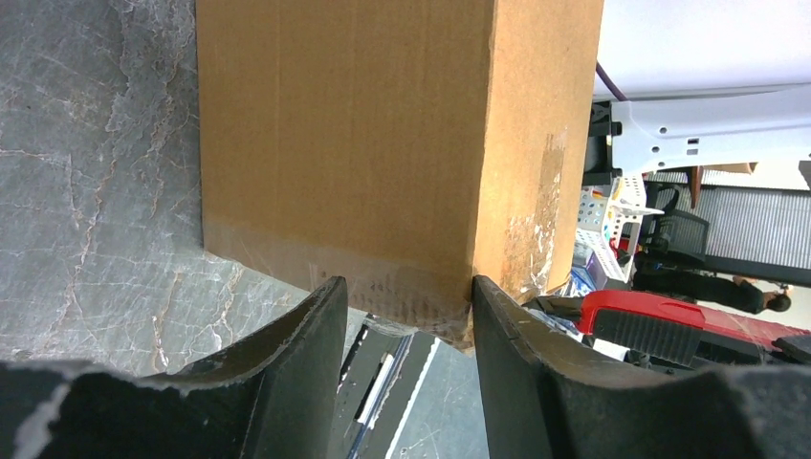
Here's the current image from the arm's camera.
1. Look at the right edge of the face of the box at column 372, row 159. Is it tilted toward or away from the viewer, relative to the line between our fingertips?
Toward.
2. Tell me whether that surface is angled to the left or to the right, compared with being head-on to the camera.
Left.
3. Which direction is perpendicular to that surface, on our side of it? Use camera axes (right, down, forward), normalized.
[-0.63, 0.11, -0.77]
